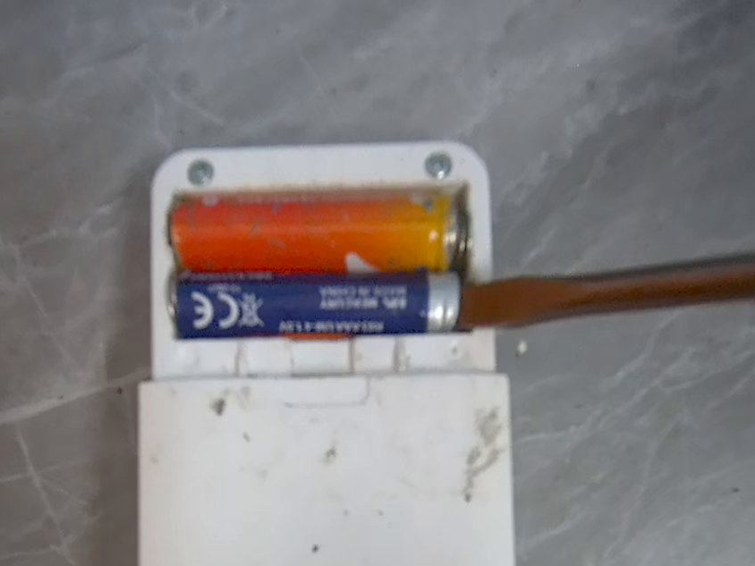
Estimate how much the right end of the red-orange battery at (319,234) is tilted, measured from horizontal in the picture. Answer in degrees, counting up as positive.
1
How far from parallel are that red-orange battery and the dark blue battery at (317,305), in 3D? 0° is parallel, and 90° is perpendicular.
1°.
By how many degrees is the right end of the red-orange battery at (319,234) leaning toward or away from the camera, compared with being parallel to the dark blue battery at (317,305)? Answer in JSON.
{"direction": "away", "degrees": 1}
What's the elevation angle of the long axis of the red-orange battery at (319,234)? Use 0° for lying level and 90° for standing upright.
6°.
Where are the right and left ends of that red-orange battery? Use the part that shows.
(467,232) and (169,236)
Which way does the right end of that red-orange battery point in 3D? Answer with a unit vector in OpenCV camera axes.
(1.00, 0.00, 0.05)
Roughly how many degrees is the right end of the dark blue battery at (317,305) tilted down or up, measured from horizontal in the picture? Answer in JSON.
{"direction": "up", "degrees": 1}
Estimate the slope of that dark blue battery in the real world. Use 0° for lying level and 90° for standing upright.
5°.
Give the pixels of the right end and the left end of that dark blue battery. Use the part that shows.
(457,304) and (174,307)
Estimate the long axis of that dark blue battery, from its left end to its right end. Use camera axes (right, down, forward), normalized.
(1.00, 0.00, 0.03)
